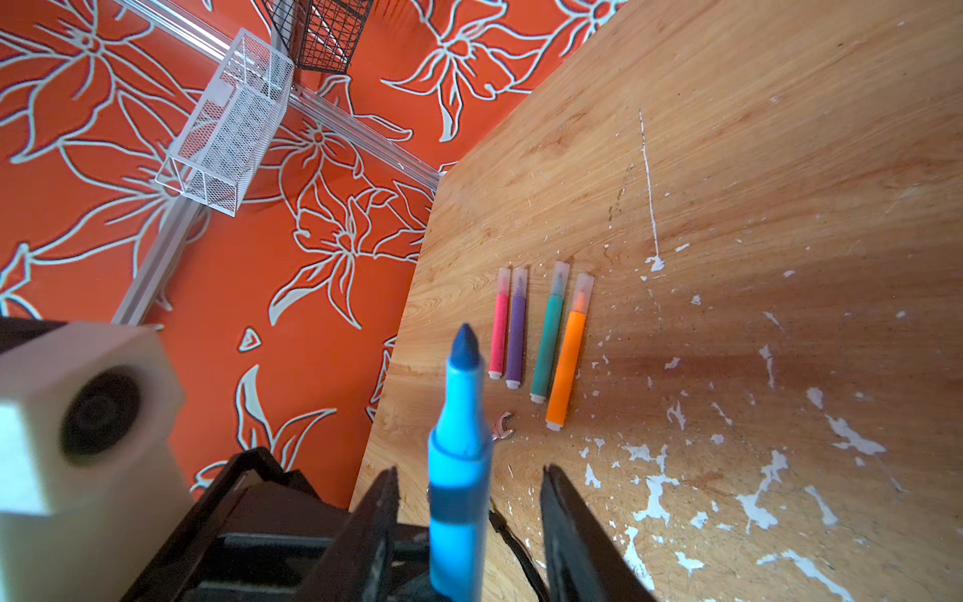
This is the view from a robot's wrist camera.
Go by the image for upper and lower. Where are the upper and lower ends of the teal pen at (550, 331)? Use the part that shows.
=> (562, 262) and (537, 403)
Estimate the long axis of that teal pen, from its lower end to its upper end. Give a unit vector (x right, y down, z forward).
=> x=0.24, y=-0.93, z=0.27
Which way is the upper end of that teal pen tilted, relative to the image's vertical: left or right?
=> Right.
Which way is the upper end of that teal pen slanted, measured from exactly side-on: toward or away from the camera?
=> Away from the camera.
